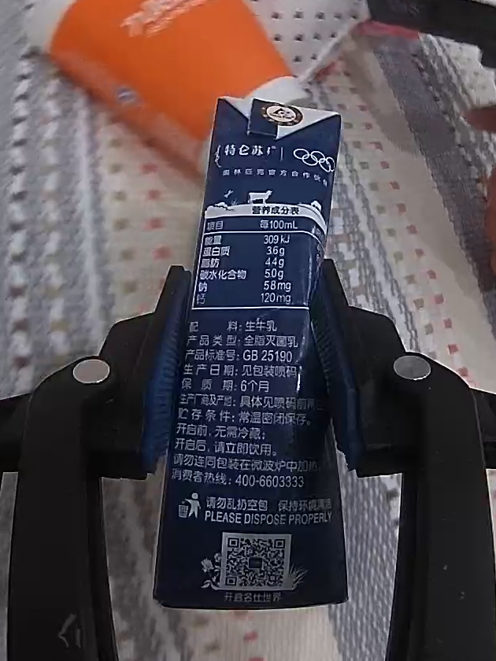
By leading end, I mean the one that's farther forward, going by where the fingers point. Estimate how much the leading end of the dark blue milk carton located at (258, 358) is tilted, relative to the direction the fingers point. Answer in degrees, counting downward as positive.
-37
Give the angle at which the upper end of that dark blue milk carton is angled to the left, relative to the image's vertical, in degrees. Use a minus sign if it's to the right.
-3
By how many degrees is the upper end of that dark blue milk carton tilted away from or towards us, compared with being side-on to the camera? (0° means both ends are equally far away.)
Away by 19 deg
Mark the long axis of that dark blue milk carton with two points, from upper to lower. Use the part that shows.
(272, 93) and (241, 615)
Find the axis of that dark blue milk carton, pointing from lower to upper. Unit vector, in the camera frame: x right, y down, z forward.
[0.06, -0.95, 0.29]
